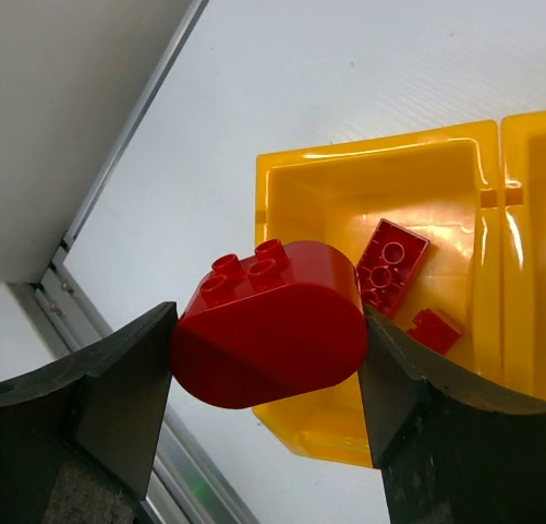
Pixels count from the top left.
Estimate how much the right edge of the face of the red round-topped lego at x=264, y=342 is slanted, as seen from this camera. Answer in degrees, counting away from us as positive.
-8

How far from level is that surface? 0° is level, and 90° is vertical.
34°

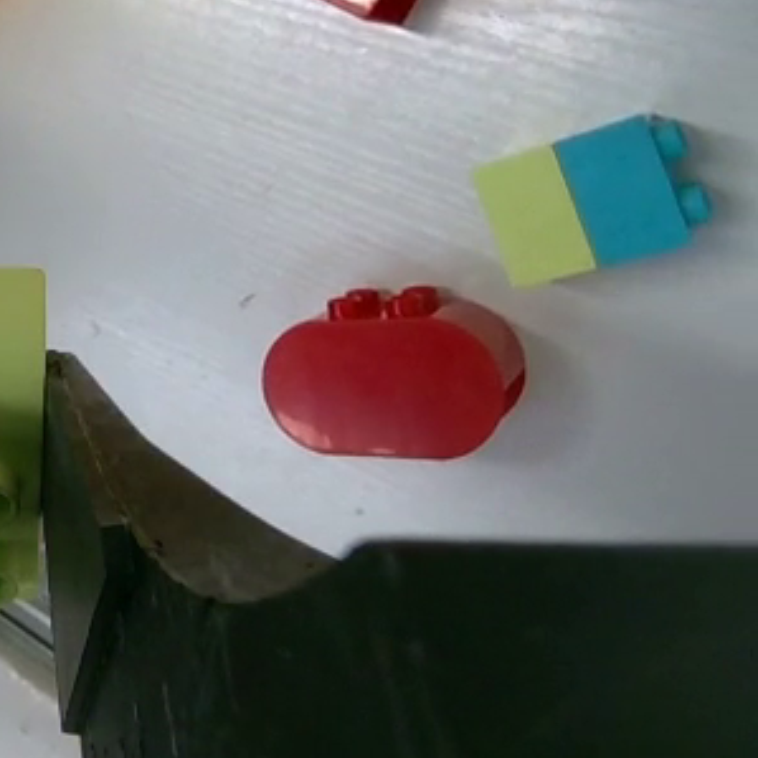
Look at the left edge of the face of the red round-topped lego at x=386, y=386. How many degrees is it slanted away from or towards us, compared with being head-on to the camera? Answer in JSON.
{"direction": "away", "degrees": 15}

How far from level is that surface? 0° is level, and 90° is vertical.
2°

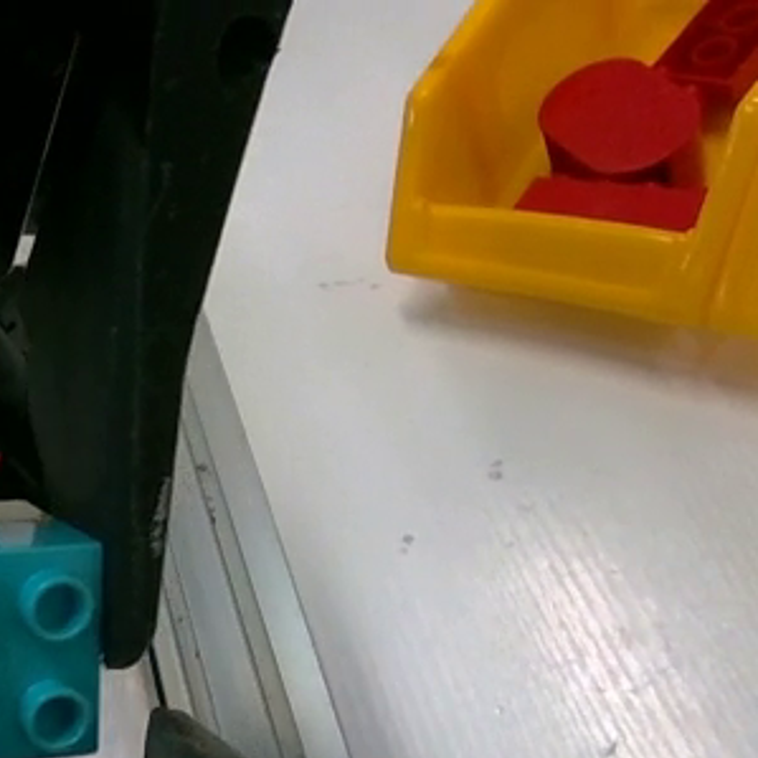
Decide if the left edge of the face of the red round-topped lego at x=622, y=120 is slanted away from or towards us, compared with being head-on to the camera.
away

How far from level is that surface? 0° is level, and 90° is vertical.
3°

